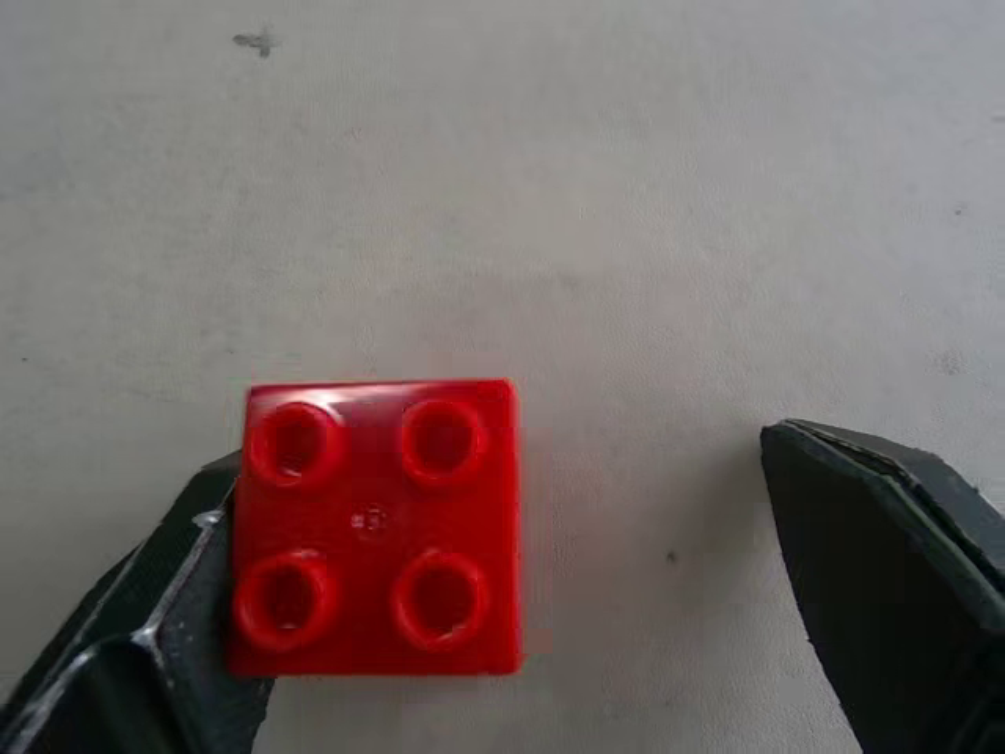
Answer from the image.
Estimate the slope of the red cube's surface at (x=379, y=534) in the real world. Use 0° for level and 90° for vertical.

3 degrees

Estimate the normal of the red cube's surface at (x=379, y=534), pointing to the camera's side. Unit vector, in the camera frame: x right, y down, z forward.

(0.00, -0.25, -0.97)

